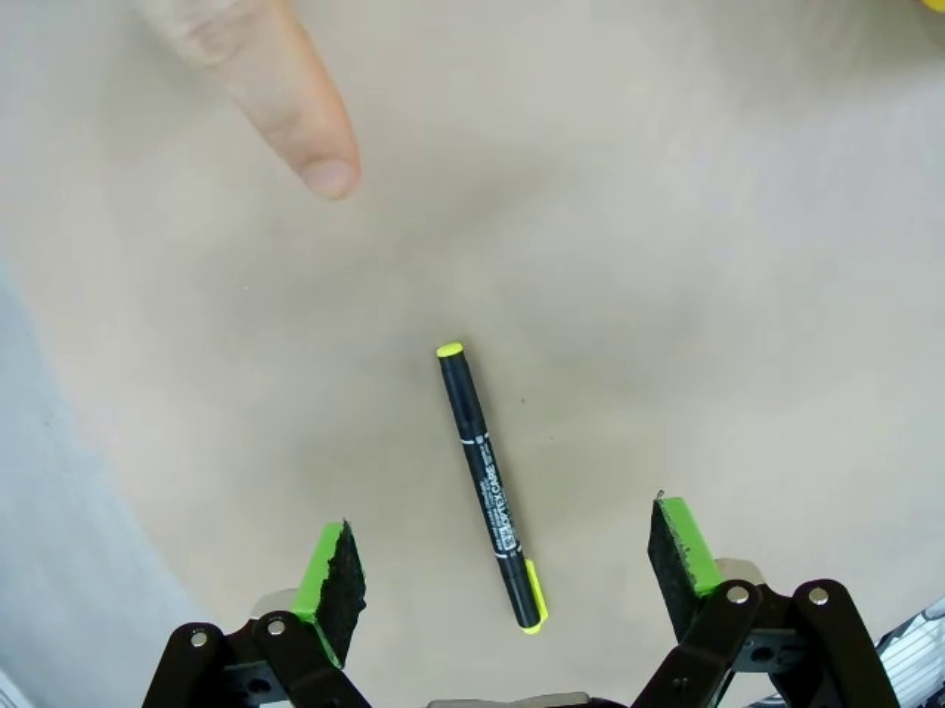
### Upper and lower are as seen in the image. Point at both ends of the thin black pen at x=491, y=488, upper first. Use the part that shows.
x=446, y=344 and x=536, y=632

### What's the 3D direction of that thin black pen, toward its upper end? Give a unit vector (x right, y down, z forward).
(-0.27, -0.93, -0.25)

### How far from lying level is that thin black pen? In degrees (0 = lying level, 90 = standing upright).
0°

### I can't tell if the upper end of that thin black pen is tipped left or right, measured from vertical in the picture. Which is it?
left

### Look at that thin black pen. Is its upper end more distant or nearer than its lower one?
nearer

